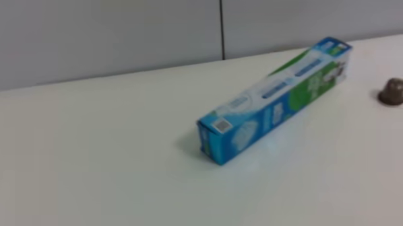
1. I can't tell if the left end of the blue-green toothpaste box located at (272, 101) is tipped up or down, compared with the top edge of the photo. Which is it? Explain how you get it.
Ends: left (201, 151); right (351, 45)
Result: down
